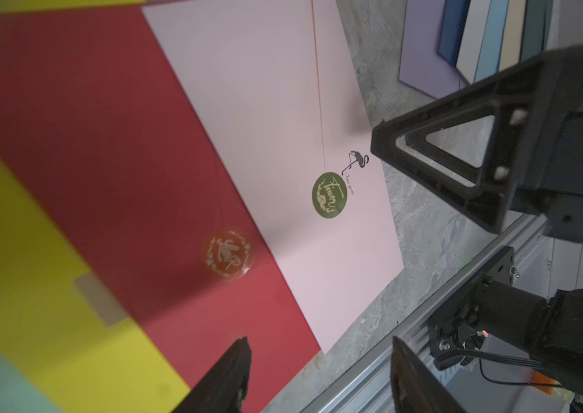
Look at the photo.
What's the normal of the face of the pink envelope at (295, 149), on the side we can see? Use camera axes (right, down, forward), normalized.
x=0.42, y=0.15, z=-0.89

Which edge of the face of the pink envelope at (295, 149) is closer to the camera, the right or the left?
the left edge

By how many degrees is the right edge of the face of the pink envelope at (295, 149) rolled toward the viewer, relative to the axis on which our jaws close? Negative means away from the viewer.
-32

